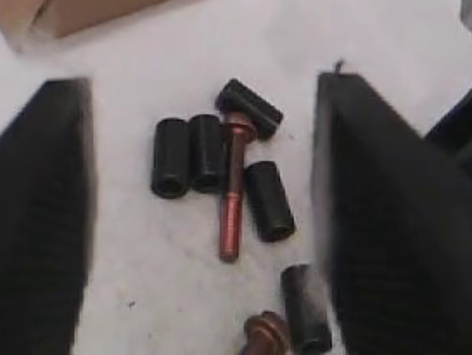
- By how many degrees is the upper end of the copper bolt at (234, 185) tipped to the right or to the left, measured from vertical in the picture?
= 5° right.
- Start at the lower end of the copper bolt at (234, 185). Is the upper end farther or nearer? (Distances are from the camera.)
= Farther.
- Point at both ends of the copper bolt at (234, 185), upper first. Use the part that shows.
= (240, 113) and (227, 262)
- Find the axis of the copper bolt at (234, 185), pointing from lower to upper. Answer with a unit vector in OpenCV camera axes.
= (0.08, -0.85, 0.53)
